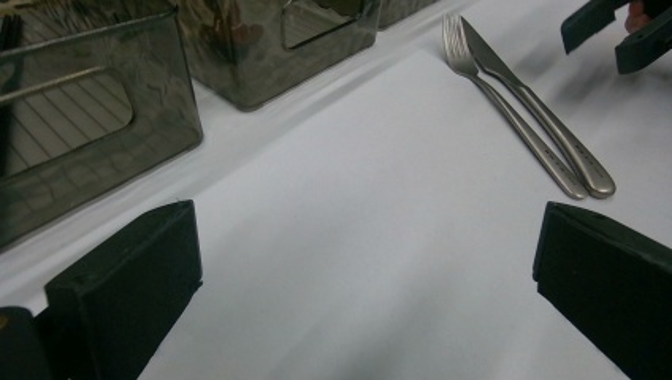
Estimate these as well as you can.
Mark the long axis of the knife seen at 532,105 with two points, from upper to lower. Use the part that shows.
457,25 and 615,192
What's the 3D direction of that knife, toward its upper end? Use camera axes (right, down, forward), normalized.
(-0.20, -0.75, 0.63)
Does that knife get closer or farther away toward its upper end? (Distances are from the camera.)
Farther away
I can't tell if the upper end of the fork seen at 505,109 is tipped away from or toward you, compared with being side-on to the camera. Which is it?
Away from me
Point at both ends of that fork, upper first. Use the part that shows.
433,27 and 582,198
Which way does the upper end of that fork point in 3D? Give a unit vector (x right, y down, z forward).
(-0.22, -0.75, 0.62)
